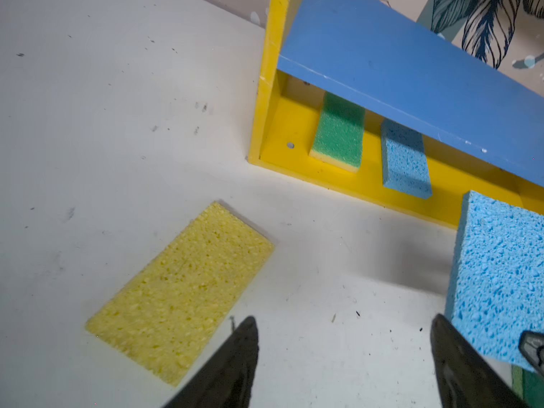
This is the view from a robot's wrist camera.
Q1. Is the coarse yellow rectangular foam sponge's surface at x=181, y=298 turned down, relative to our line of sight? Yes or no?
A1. no

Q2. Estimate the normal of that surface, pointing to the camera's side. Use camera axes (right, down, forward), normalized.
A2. [0.16, -0.43, -0.89]

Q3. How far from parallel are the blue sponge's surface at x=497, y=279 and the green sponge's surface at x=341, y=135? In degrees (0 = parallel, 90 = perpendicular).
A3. 20 degrees

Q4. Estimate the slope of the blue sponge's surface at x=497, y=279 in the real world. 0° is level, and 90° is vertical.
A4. 21 degrees

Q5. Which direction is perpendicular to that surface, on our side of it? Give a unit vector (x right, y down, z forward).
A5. [-0.09, -0.18, -0.98]

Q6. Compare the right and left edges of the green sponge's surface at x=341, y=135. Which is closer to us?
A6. the left edge

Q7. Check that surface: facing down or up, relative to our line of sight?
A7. up

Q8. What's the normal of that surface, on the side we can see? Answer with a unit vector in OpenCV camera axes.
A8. [0.14, -0.43, -0.89]

